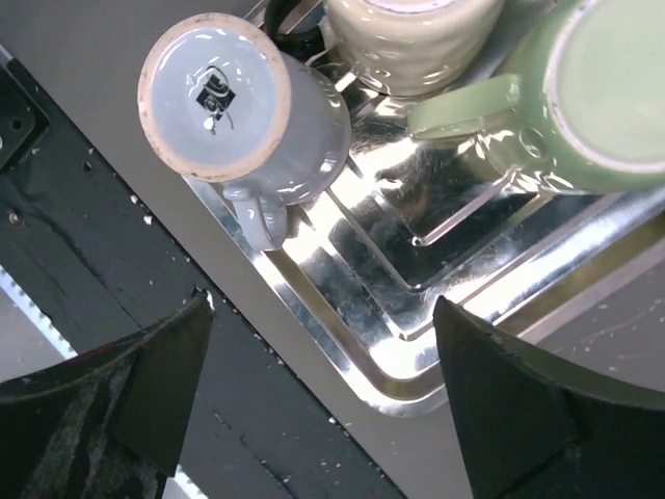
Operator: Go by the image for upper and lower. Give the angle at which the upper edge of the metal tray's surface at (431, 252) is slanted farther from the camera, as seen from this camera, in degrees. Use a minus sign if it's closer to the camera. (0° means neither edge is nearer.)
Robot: -7
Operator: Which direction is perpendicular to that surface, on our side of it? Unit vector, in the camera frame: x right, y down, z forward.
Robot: x=-0.15, y=0.12, z=-0.98
